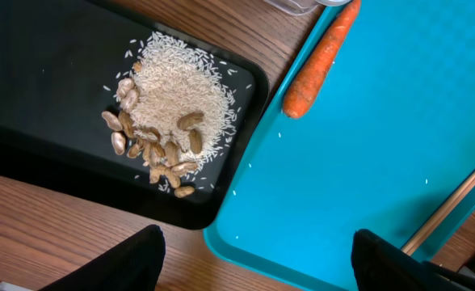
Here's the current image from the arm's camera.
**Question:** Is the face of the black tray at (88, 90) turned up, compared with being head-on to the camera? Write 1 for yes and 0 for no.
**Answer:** 0

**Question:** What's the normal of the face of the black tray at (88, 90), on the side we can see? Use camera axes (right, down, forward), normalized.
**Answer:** x=-0.02, y=0.31, z=-0.95

